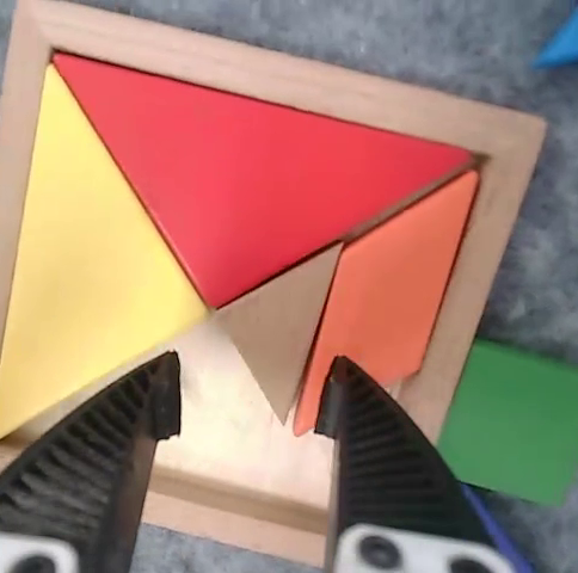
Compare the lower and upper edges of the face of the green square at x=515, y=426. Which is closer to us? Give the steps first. Normal (right, down, forward): (0.02, 0.19, -0.98)
Result: upper
